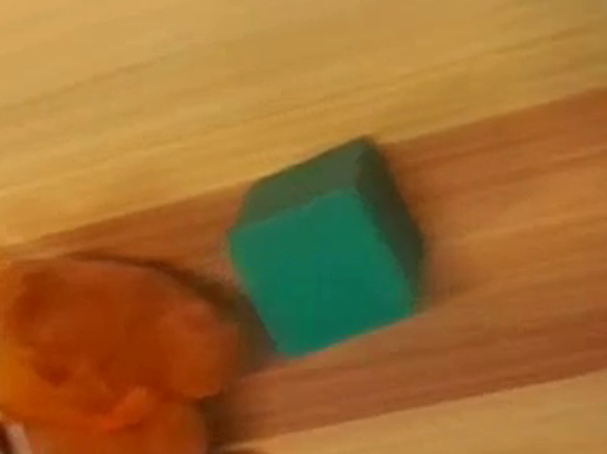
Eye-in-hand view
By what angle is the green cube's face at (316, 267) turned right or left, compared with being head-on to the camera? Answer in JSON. {"direction": "left", "degrees": 8}
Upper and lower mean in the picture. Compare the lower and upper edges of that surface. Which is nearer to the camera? upper
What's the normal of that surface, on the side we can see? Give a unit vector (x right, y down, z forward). [-0.15, 0.30, -0.94]
